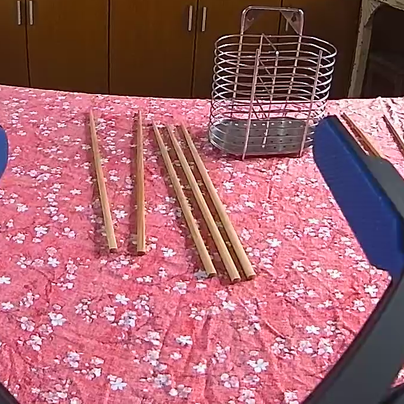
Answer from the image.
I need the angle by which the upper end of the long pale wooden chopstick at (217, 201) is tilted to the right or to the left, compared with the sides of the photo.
to the left by 25 degrees
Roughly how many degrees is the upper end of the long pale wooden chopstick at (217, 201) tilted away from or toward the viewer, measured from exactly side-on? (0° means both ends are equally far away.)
away from the viewer by 48 degrees
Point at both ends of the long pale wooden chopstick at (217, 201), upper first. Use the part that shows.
(182, 124) and (252, 278)
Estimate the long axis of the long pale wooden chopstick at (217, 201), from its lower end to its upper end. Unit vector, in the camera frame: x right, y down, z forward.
[-0.25, -0.65, 0.72]
